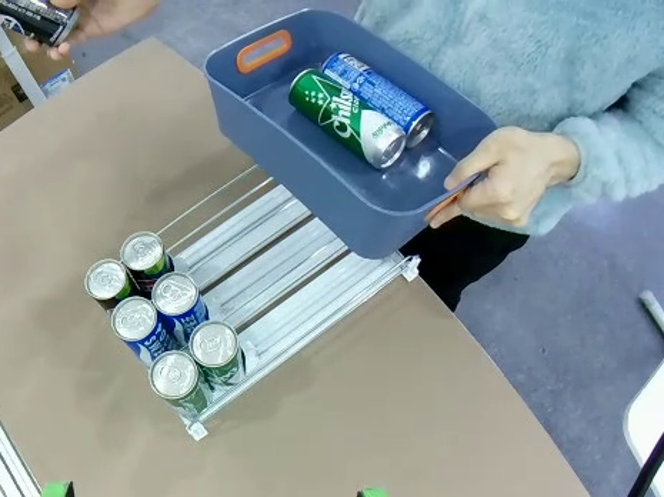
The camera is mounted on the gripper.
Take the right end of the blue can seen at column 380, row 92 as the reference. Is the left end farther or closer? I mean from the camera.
farther

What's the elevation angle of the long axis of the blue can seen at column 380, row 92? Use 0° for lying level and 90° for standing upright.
1°

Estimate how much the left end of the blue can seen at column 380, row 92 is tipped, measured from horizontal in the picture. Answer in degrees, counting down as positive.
-34

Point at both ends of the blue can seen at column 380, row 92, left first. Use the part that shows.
column 327, row 58 and column 431, row 129

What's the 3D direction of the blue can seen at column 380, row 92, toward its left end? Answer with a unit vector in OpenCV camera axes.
(-0.71, -0.64, 0.28)

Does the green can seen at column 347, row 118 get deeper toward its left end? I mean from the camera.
yes

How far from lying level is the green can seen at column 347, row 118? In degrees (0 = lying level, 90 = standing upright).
3°

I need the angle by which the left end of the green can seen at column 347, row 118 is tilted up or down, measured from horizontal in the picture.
up by 34°

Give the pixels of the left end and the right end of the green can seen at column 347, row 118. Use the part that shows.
column 292, row 83 and column 400, row 156

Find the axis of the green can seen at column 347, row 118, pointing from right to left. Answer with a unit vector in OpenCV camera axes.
(-0.72, -0.62, 0.30)

